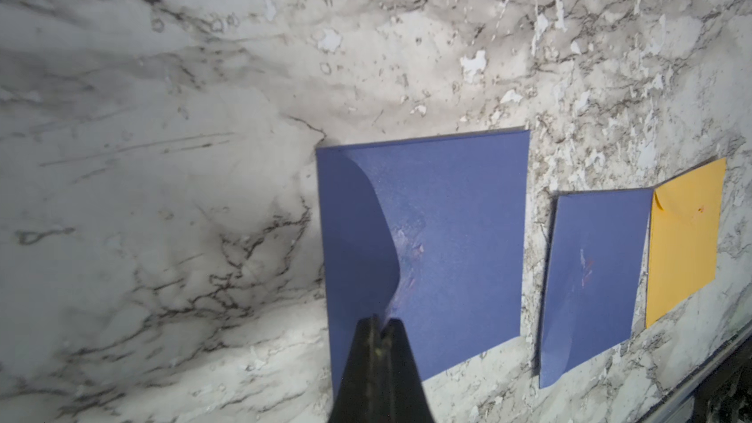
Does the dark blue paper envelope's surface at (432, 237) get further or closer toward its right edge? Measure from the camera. further
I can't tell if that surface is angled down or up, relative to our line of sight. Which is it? down
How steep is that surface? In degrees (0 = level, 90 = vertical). 0°
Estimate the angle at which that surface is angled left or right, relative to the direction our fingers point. 26° right
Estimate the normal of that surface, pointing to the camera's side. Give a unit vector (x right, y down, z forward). [0.42, 0.26, -0.87]
